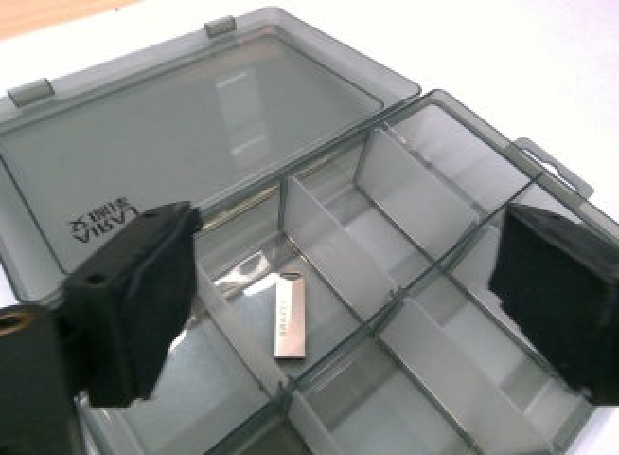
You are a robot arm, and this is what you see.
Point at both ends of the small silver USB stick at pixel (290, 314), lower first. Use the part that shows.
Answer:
(289, 359) and (290, 272)
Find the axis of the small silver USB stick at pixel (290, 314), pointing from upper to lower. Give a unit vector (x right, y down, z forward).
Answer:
[0.01, 0.84, -0.55]
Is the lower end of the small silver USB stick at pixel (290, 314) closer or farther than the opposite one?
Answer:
Closer
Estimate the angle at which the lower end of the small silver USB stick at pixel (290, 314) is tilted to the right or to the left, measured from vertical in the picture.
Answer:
Left by 1°
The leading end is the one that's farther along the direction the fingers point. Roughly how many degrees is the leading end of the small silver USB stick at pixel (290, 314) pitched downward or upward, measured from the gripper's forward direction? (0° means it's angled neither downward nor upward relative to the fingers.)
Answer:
Up by 39°
